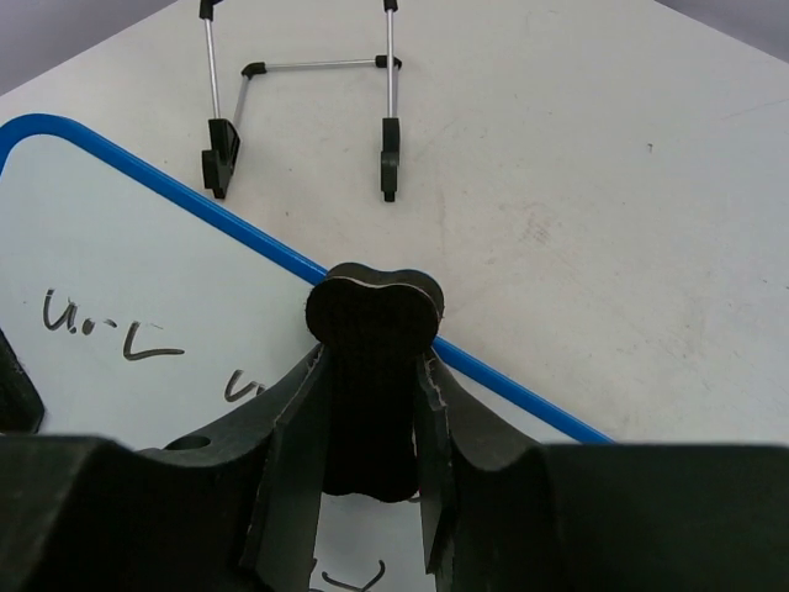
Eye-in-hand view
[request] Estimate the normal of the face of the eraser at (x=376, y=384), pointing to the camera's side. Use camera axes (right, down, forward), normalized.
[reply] (-0.12, 0.27, -0.96)
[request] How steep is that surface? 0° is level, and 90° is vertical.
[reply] 43 degrees
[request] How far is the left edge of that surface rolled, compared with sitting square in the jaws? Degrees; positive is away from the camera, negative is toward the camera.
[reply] 6
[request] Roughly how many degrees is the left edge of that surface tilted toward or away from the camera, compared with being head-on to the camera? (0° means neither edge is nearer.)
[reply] 9 degrees away
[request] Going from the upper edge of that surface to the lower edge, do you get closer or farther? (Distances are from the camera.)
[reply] farther
